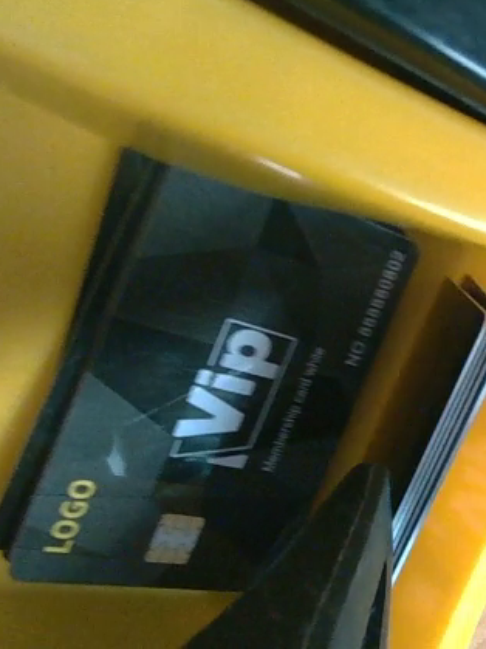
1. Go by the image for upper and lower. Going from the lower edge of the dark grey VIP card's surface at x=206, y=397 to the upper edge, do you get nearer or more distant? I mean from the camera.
Nearer
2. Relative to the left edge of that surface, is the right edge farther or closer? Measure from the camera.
Farther
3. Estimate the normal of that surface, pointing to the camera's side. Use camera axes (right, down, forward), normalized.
(0.18, 0.34, -0.92)
